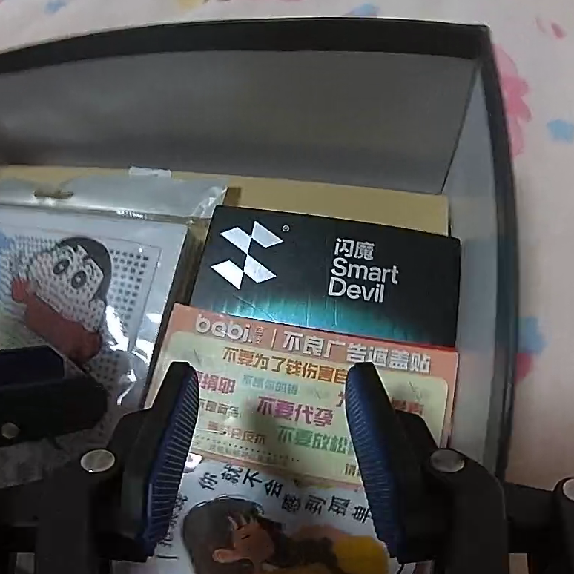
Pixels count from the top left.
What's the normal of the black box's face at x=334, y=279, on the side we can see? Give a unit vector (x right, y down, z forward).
x=-0.11, y=-0.34, z=-0.93
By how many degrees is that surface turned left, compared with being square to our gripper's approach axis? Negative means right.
11
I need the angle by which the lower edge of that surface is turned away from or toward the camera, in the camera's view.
21 degrees toward the camera
